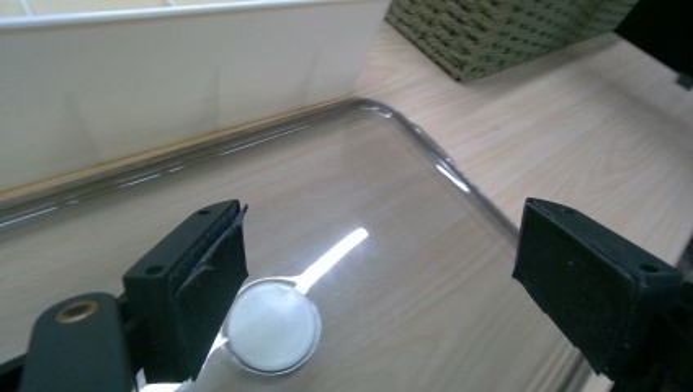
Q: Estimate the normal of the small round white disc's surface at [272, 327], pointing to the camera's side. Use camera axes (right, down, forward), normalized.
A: x=0.28, y=-0.57, z=-0.77
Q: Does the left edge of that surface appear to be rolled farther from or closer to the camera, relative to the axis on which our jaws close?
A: Closer to the camera.
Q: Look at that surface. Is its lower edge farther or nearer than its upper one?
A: Nearer.
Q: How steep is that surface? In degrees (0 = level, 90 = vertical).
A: 1°.
